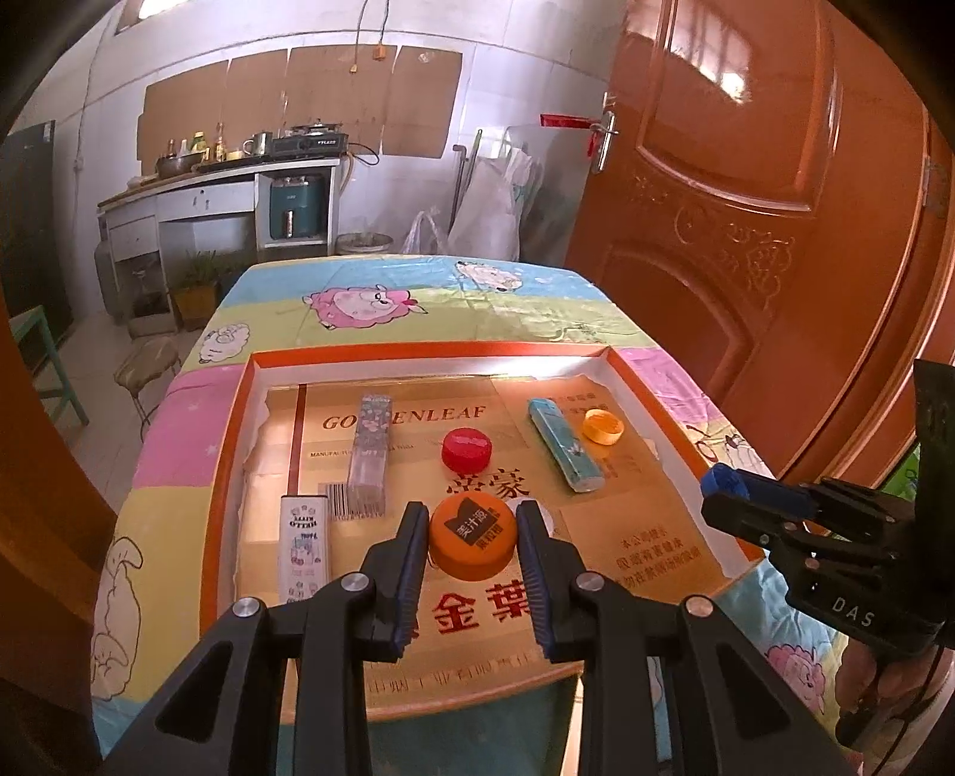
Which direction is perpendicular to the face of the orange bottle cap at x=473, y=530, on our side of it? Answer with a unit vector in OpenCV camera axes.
x=0.02, y=-0.76, z=-0.65
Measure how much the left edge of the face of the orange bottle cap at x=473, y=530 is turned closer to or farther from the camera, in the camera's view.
Closer by 1°
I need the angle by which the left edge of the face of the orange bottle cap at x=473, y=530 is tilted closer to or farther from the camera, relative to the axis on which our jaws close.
0°
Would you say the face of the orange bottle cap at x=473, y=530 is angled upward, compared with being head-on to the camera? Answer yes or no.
Yes
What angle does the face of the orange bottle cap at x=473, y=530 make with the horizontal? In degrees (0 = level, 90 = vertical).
9°
